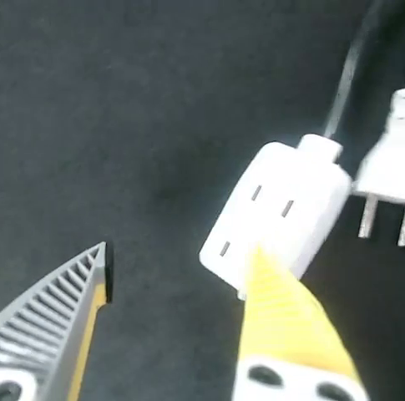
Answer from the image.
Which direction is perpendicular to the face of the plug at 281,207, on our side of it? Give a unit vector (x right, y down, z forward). (0.12, -0.14, -0.98)
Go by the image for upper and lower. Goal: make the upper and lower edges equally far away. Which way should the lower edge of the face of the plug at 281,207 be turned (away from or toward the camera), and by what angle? turn it 7° away from the camera
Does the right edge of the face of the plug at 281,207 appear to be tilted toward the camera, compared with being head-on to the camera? no
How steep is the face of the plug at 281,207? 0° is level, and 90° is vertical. 14°
